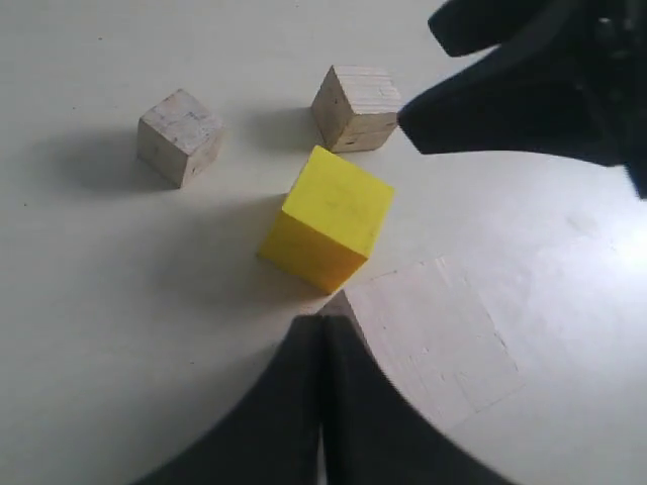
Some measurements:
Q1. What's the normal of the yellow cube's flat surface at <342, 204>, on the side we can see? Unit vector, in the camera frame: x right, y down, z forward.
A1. [0.36, -0.43, -0.83]

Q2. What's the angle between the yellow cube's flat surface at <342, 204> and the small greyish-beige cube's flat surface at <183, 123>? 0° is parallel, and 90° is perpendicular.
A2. 1 deg

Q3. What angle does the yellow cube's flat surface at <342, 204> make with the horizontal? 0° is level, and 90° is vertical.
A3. 1 deg

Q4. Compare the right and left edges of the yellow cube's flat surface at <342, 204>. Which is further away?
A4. the right edge

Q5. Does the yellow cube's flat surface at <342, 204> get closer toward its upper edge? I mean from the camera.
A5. nope

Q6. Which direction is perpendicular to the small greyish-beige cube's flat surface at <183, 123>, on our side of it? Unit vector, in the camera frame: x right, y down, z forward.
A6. [0.37, -0.44, -0.82]

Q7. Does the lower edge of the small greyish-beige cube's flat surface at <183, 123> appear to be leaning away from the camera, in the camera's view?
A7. nope

